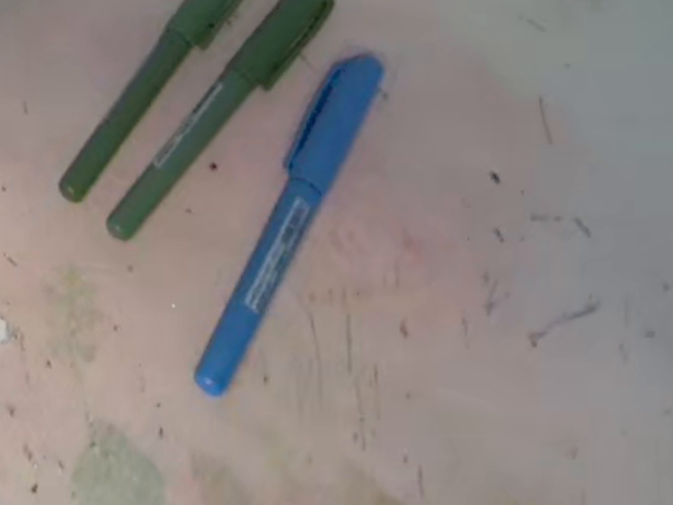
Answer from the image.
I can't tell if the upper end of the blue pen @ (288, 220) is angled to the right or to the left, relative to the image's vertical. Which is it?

To the right.

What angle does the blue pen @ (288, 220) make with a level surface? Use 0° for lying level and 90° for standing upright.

2°.

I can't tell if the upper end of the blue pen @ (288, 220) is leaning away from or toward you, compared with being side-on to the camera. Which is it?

Away from me.

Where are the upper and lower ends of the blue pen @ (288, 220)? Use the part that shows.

(368, 53) and (206, 392)

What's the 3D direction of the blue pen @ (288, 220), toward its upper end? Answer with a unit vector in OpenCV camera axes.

[0.44, -0.83, 0.35]

